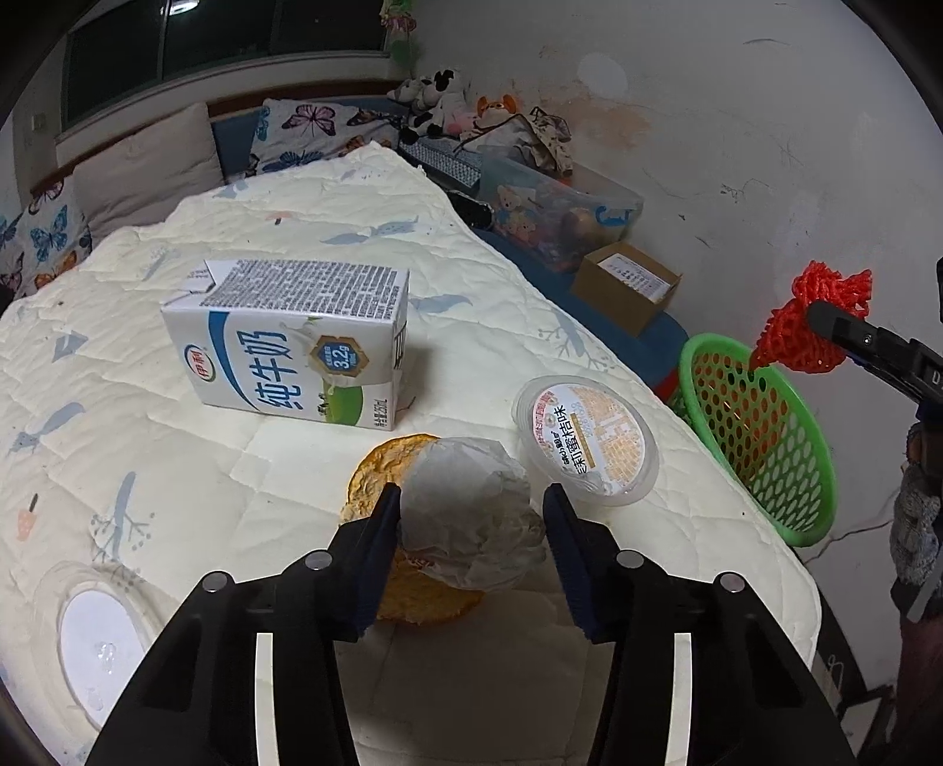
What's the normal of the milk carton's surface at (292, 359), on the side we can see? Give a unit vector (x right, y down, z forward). x=-0.02, y=0.73, z=-0.69
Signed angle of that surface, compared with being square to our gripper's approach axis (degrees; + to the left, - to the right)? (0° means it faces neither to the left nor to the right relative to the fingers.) 1
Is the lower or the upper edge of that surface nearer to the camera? The upper edge
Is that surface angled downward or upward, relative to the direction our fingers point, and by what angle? Downward by 34°
